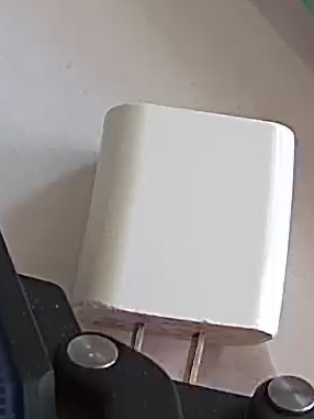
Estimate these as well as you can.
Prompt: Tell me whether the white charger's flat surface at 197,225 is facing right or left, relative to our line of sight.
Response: Right

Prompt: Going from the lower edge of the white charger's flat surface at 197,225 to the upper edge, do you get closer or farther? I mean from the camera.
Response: Farther

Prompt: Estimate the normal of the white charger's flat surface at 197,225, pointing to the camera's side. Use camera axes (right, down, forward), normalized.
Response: [0.18, -0.27, -0.95]

